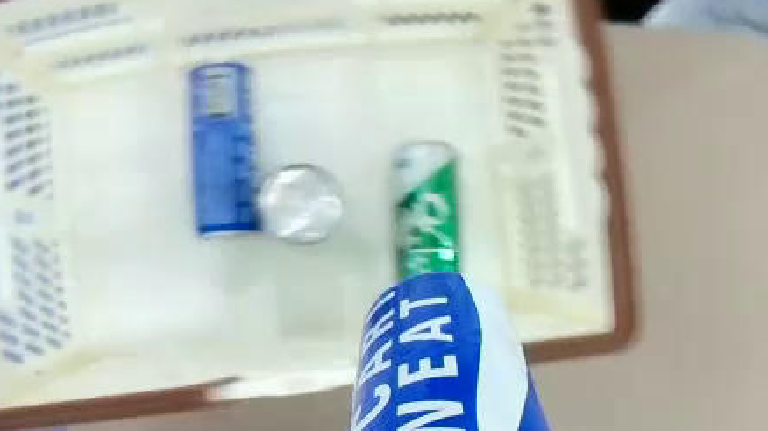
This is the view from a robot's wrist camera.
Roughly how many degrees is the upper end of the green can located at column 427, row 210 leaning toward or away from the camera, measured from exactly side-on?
5° away
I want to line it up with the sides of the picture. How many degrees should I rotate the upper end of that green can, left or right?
turn it 1° right
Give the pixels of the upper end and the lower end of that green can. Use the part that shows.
column 426, row 142 and column 429, row 278
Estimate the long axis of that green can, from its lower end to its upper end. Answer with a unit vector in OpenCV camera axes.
x=-0.02, y=-1.00, z=0.07
